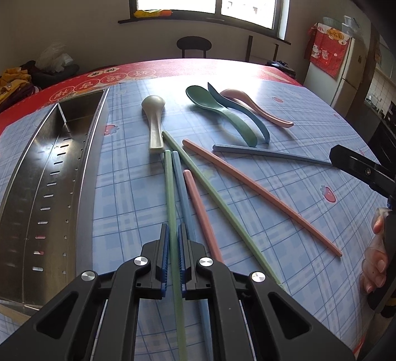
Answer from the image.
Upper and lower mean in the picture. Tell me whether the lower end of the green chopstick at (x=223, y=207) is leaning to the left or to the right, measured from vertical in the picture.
Right
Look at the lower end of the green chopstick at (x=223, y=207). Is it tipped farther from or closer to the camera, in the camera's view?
Closer
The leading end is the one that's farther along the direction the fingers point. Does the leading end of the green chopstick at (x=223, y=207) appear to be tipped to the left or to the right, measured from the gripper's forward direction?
Left
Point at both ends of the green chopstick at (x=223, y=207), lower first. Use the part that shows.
(x=278, y=285) and (x=163, y=131)
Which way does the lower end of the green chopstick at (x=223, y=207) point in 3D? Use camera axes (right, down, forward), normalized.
(0.55, 0.71, -0.44)
